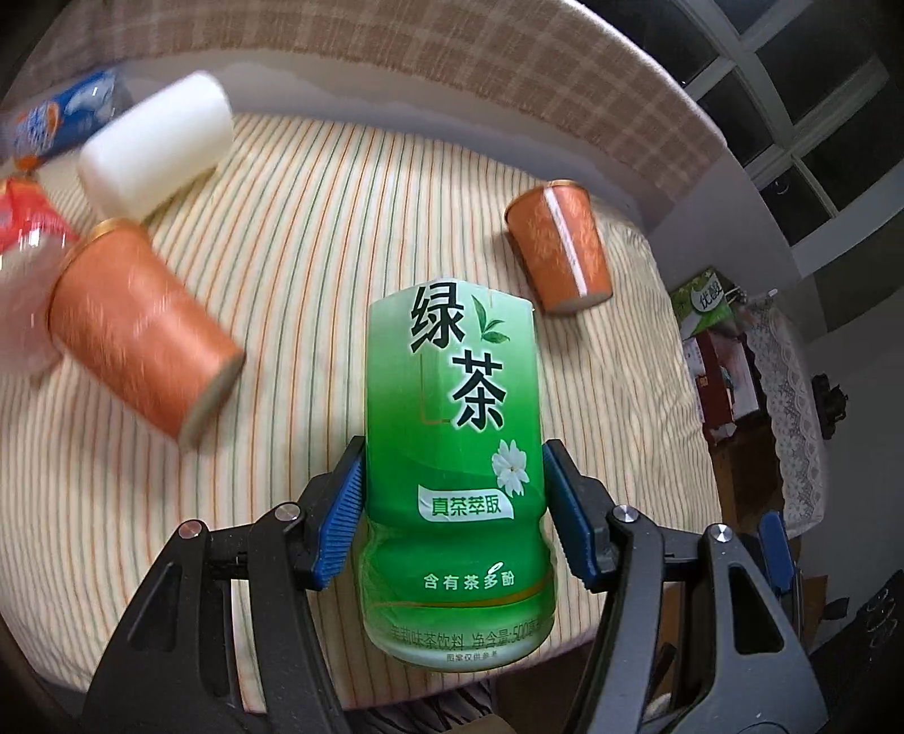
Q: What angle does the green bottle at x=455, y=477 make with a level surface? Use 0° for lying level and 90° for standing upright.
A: 2°.
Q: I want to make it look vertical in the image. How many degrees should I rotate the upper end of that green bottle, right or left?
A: Turn it right by 2°.
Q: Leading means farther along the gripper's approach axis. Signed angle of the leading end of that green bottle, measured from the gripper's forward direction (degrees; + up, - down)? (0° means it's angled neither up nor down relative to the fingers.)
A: 53
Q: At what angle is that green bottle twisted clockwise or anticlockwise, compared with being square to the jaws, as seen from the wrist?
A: Anticlockwise by 2°.
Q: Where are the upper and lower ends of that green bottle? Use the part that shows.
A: x=449, y=279 and x=462, y=671
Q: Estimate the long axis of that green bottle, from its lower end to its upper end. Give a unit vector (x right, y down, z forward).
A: x=-0.03, y=-0.94, z=0.34
